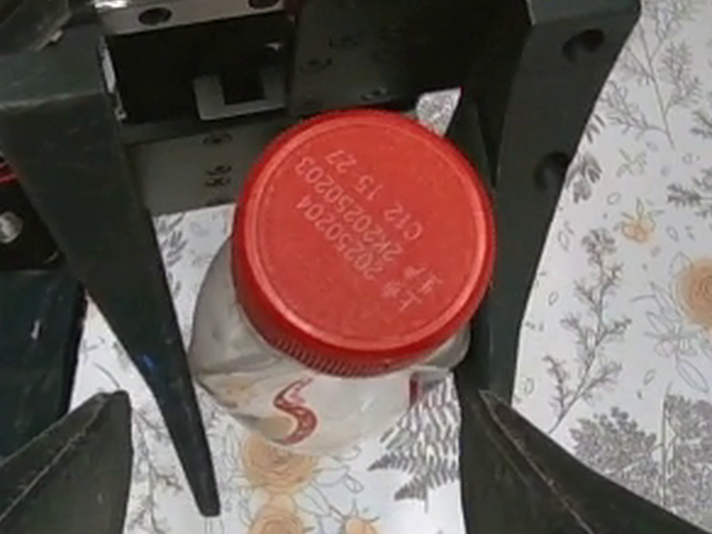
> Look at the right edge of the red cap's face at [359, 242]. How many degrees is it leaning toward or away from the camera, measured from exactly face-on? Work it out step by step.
Normal (right, down, forward): x=0.09, y=-0.22, z=-0.97
Result: away by 6°
